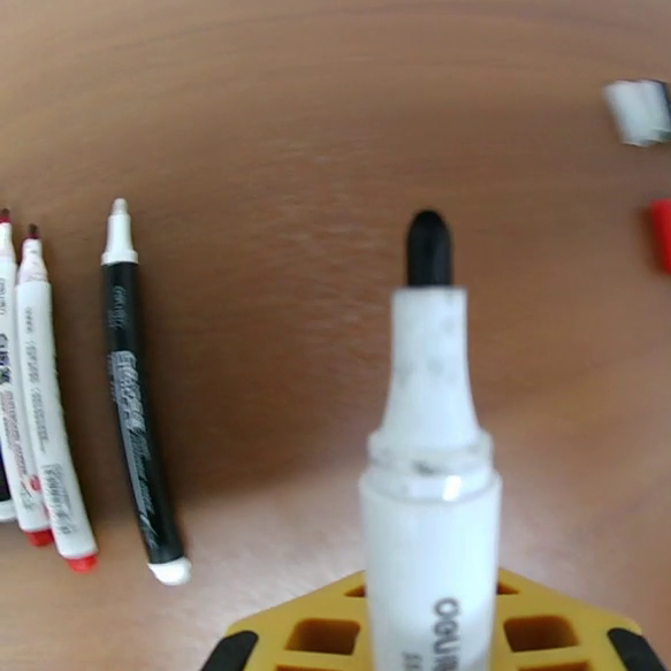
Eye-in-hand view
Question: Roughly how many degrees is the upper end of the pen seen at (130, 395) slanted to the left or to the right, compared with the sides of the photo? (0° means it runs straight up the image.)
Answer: To the left by 8 deg.

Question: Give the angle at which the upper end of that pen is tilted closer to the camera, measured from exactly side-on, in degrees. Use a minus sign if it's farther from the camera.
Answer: -3

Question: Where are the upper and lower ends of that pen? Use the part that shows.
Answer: (120, 199) and (176, 584)

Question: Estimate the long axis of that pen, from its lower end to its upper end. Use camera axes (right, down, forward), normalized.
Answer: x=-0.16, y=-0.98, z=0.10

